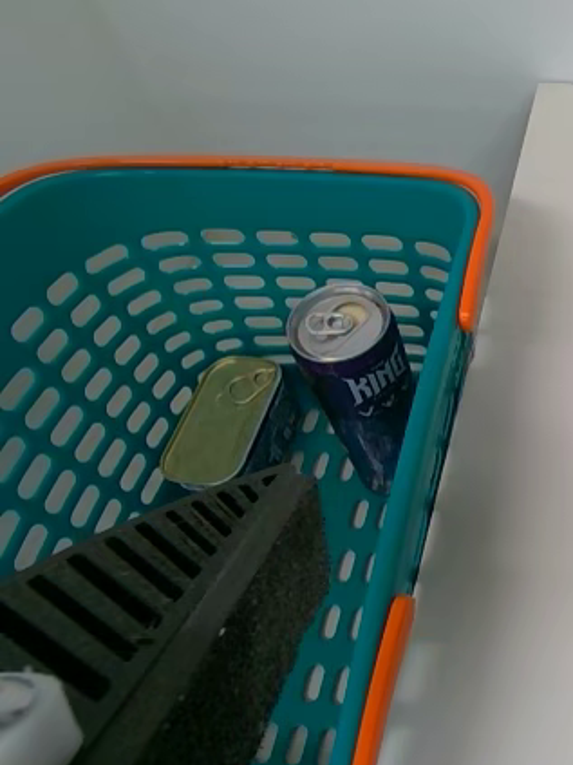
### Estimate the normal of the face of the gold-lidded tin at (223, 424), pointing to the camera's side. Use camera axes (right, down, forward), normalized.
[-0.36, -0.59, -0.72]

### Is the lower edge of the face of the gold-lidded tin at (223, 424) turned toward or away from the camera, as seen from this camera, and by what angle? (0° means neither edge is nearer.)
Toward the camera by 37 degrees.

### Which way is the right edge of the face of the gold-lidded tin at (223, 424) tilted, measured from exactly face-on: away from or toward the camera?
Toward the camera.

